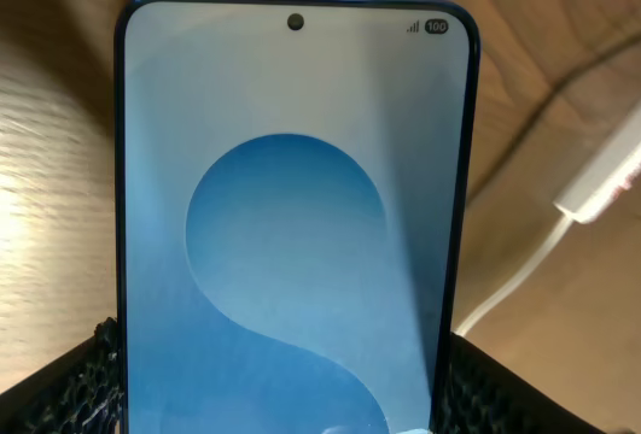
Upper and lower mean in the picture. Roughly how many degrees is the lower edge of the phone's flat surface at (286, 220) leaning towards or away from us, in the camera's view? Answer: Away from us by 8°
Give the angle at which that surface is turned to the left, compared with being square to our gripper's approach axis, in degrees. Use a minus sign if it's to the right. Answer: 1
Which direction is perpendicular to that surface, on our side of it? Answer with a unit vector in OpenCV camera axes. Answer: [0.08, 0.13, -0.99]
